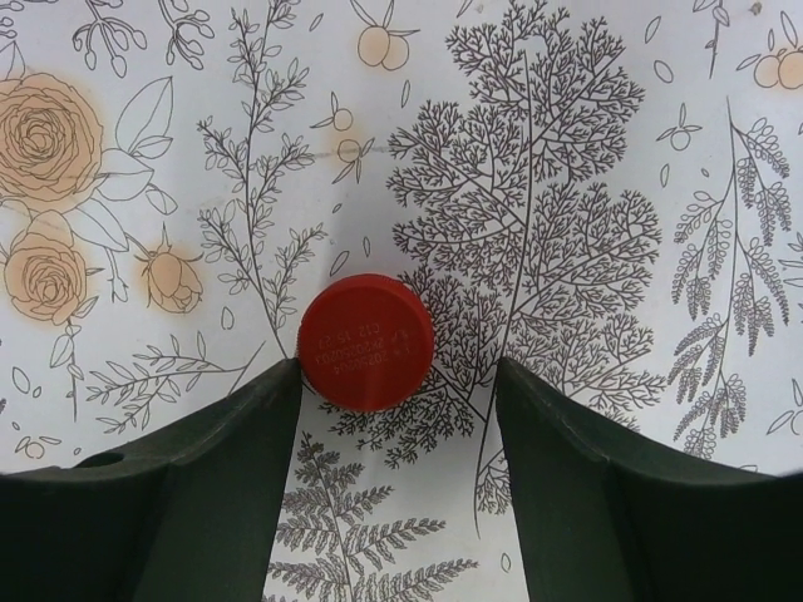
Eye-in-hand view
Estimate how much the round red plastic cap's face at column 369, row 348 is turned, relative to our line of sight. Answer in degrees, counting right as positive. -4
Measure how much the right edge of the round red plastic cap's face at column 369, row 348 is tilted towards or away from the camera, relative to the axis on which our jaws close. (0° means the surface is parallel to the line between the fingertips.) 0°
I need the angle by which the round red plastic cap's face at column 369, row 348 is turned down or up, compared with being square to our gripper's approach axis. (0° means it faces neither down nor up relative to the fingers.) up by 40°
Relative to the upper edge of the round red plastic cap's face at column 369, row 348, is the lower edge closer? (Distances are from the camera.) no
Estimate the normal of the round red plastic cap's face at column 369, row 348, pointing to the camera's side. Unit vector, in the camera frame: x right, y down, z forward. (0.00, 0.16, -0.99)
